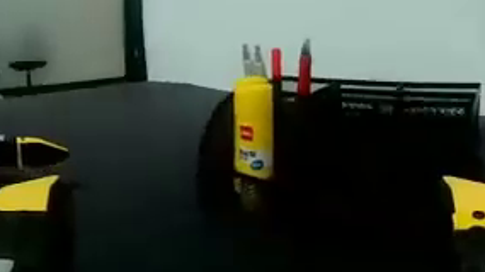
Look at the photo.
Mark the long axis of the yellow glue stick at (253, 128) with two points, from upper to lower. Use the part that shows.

(251, 77) and (255, 179)

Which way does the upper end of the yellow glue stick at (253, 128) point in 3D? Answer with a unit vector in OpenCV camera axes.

(-0.04, -0.95, -0.32)

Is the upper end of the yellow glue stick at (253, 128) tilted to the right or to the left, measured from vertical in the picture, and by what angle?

To the left by 2 degrees.

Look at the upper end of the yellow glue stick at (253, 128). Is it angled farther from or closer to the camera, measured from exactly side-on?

Closer to the camera.

